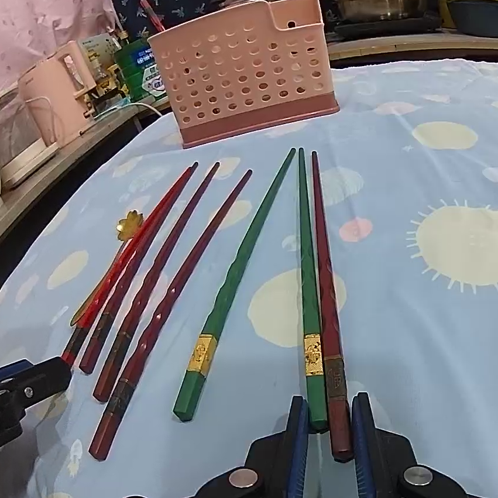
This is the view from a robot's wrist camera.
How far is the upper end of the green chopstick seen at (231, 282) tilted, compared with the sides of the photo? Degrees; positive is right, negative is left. 23
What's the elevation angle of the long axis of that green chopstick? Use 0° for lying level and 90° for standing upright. 2 degrees
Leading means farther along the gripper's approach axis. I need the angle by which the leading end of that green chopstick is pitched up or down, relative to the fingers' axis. 35 degrees up
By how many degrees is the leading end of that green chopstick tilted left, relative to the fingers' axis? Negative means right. -7
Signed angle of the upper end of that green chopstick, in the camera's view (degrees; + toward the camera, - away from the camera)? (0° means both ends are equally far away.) -51
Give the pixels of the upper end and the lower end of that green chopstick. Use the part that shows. (293, 149) and (180, 420)
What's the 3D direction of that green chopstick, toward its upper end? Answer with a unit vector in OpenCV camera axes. x=0.27, y=-0.62, z=0.74
